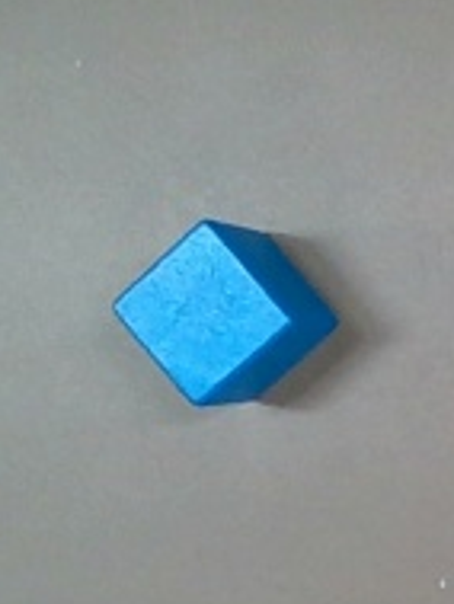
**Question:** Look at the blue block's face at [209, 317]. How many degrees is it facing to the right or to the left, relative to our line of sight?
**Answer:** Left by 24°

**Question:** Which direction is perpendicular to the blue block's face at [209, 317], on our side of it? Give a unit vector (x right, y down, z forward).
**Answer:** (-0.40, -0.03, -0.92)

